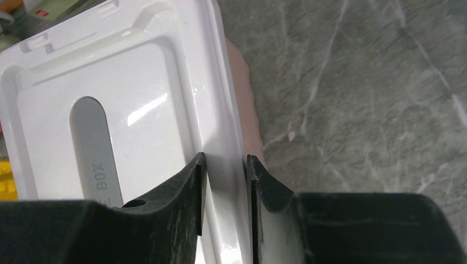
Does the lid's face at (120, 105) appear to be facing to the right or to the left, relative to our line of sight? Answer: to the left
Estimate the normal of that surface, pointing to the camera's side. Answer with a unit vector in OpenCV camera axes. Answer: (-0.35, 0.08, -0.93)
